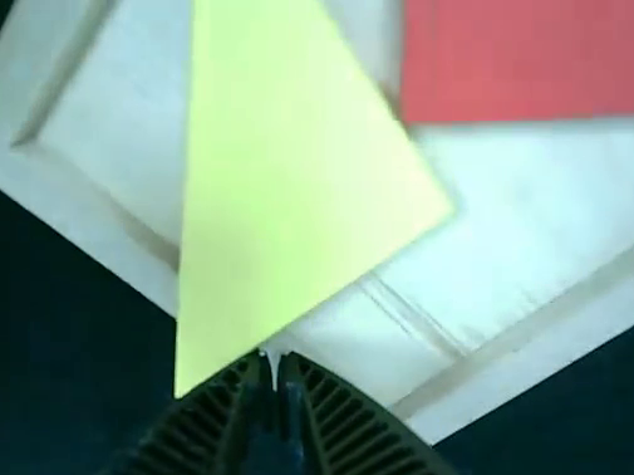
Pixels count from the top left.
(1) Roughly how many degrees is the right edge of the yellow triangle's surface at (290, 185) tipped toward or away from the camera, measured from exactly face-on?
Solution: Toward the camera by 8°
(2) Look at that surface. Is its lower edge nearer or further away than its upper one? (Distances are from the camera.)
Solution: Further away
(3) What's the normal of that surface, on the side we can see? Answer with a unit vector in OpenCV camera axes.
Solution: (-0.08, 0.44, -0.90)
